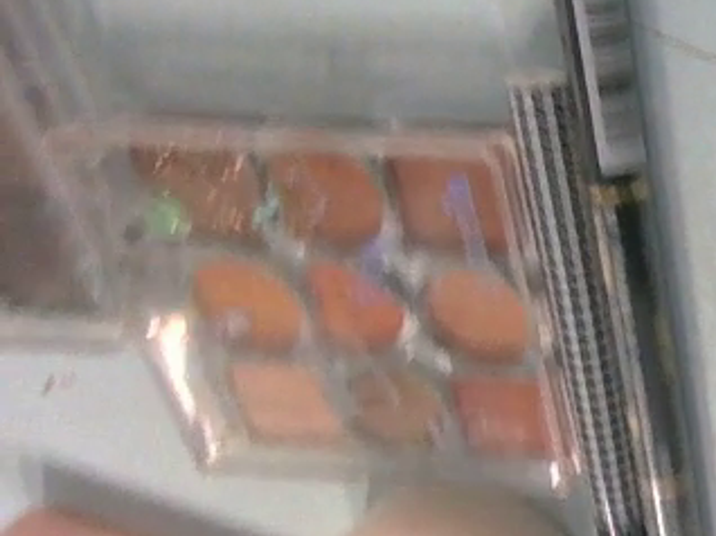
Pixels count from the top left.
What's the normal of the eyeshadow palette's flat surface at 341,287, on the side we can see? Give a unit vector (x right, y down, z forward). [-0.53, 0.46, -0.72]
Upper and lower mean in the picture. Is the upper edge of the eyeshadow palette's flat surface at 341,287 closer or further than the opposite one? closer
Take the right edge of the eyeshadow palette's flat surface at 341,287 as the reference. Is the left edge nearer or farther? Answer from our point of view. farther
